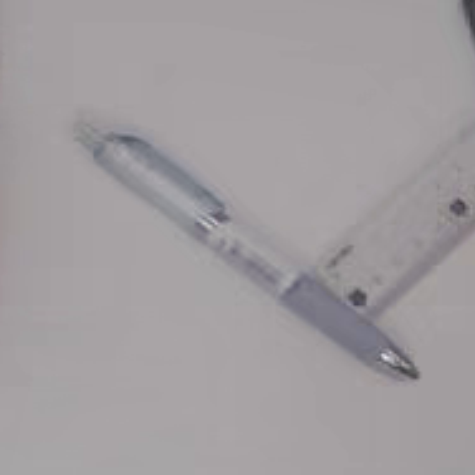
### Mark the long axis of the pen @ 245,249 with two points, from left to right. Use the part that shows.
82,120 and 413,380

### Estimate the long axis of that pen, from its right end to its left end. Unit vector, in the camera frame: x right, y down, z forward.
[-0.78, -0.62, -0.07]

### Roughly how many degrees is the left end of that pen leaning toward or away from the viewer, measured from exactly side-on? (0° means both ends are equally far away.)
5° toward the viewer.

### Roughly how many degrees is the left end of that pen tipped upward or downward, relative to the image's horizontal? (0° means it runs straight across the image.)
38° upward.

